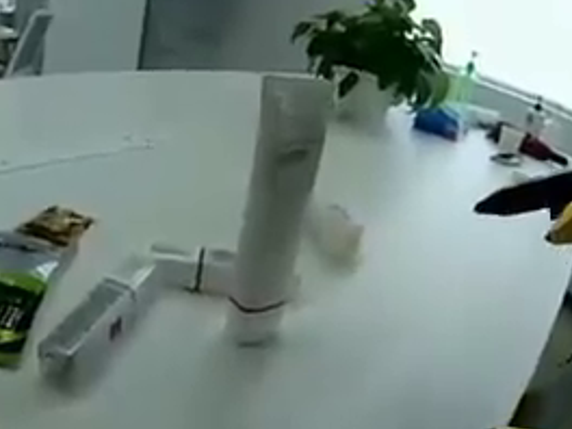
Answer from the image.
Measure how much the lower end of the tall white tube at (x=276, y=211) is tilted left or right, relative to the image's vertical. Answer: Left by 11°.
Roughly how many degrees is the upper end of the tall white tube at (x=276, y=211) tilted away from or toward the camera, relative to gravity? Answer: Away from the camera by 2°.
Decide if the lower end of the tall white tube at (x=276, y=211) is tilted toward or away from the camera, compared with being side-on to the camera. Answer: Away from the camera.
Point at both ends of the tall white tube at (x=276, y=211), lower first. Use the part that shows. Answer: (x=247, y=345) and (x=302, y=76)
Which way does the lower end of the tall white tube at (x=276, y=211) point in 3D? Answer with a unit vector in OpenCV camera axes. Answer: [-0.19, 0.90, 0.39]
